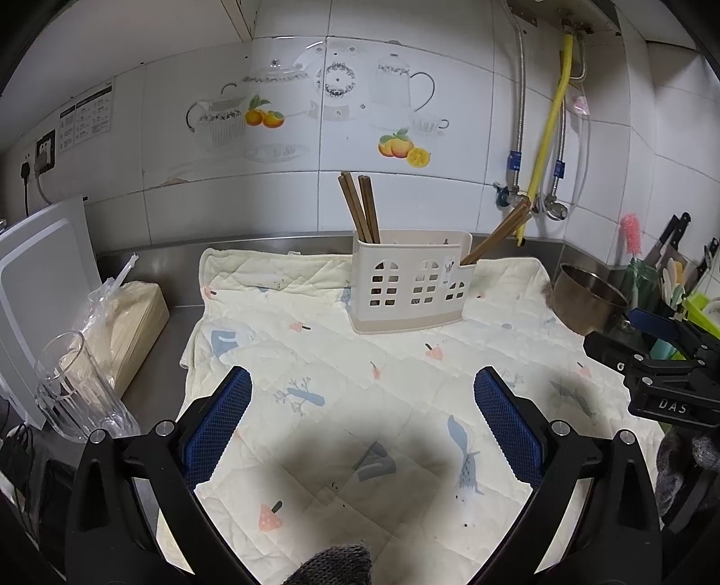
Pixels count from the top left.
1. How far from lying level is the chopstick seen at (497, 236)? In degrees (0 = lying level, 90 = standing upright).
56°
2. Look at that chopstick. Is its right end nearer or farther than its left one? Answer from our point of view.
nearer
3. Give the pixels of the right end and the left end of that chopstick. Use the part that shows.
(531, 205) and (461, 266)
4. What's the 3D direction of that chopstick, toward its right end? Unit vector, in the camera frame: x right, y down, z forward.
x=0.51, y=-0.54, z=-0.67
